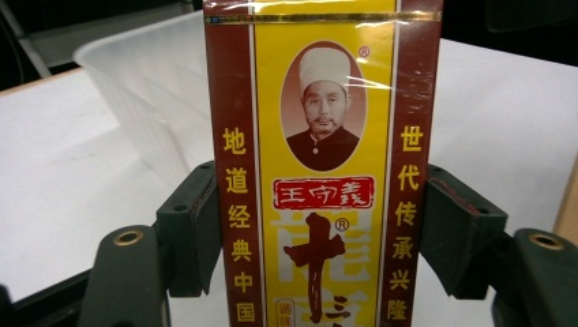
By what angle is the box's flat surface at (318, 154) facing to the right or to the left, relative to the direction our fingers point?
0°
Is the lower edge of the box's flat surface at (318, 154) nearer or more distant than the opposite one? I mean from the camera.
More distant
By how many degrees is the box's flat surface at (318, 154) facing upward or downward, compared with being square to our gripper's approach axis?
Upward by 3°
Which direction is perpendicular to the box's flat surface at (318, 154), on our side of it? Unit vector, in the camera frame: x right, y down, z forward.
[0.00, 0.25, -0.97]
